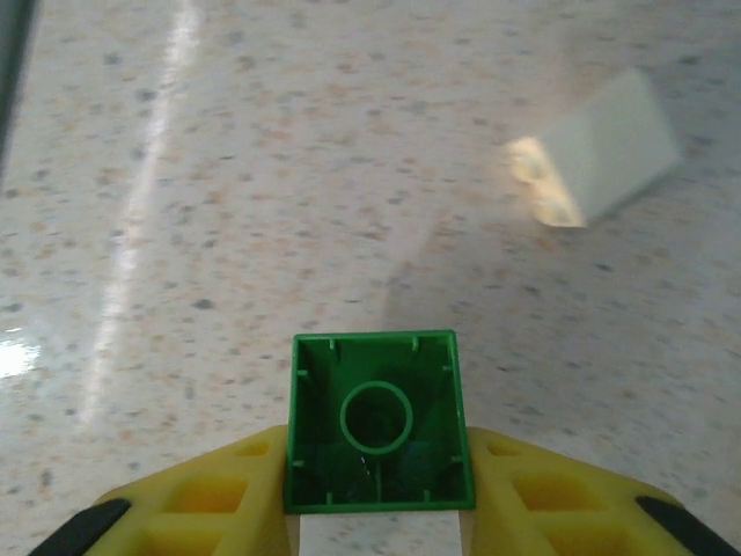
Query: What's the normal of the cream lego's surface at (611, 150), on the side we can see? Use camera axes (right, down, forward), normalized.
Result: (0.12, 0.11, -0.99)
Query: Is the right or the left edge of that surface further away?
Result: Right
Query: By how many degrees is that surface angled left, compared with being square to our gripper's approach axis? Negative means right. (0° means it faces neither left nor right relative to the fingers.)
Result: -8
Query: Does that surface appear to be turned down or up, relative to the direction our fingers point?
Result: Up
